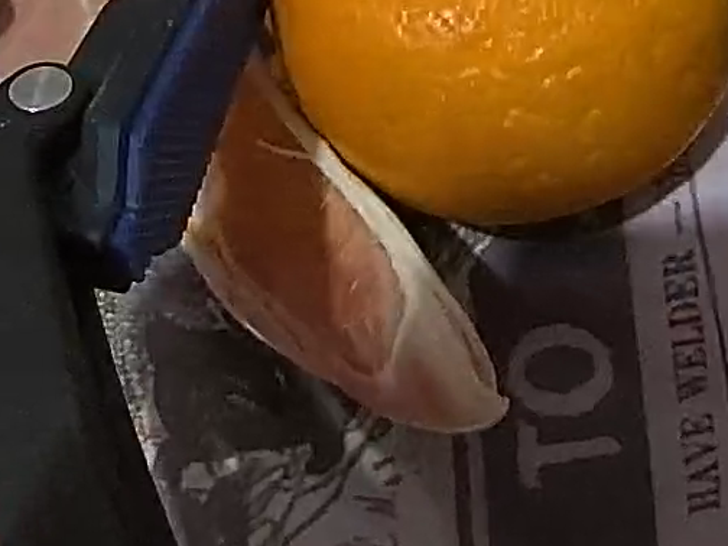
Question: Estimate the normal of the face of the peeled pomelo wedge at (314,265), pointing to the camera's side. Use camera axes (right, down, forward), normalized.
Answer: x=-0.59, y=0.27, z=-0.76

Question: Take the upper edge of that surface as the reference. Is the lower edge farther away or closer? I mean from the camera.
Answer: Farther away.

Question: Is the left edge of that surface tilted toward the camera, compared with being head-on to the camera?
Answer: No.

